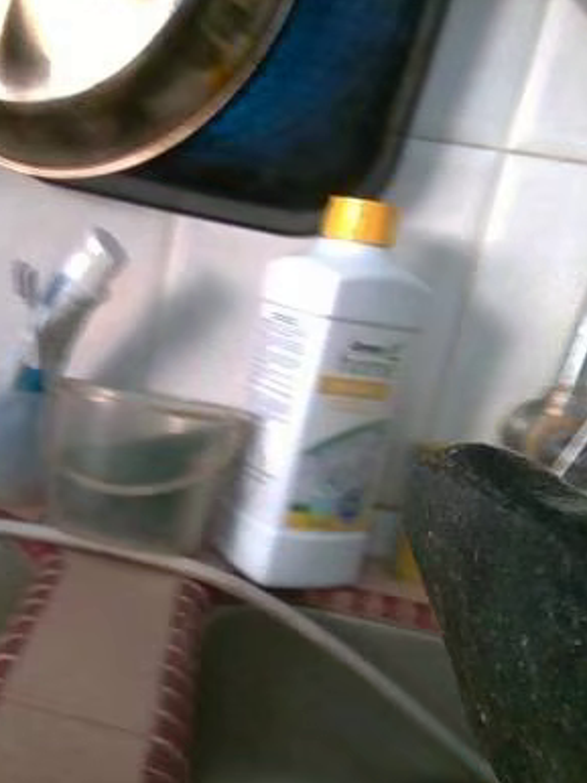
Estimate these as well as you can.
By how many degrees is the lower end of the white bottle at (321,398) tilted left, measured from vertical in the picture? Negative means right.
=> 10
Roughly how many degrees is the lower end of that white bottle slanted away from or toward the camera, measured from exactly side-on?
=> 7° away
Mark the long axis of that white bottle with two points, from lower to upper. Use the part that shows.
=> (286,590) and (357,199)
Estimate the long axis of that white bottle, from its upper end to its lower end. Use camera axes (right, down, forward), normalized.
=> (-0.16, 0.98, 0.12)
